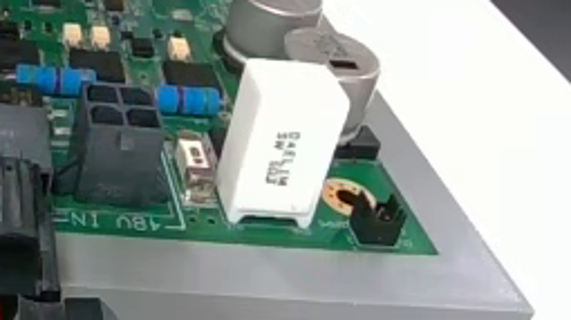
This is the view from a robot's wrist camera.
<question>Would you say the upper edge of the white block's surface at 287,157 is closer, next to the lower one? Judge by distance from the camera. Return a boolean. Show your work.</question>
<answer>Normal (right, down, forward): x=0.28, y=0.59, z=-0.76
Result: true</answer>
